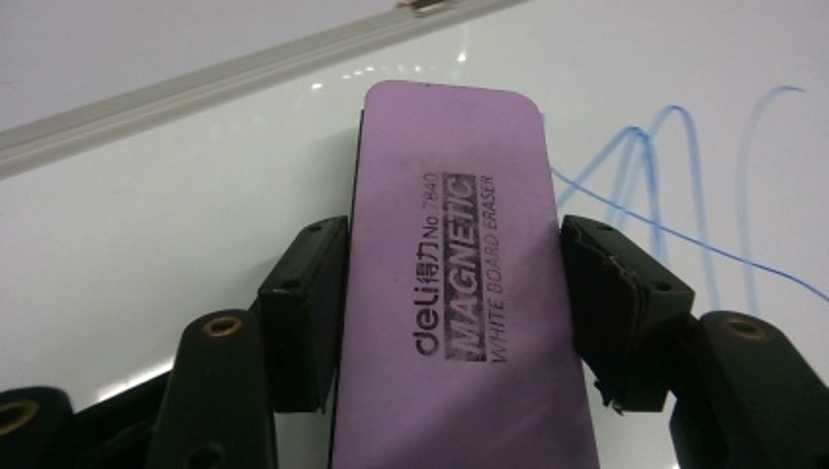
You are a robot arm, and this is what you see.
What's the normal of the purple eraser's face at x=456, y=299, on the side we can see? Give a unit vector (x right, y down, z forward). [0.09, -0.44, -0.89]
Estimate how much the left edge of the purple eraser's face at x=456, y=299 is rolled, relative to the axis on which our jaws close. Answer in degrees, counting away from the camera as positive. -5
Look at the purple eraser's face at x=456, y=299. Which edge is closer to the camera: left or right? Left
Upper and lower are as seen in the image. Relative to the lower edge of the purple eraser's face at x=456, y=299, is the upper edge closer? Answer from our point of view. No
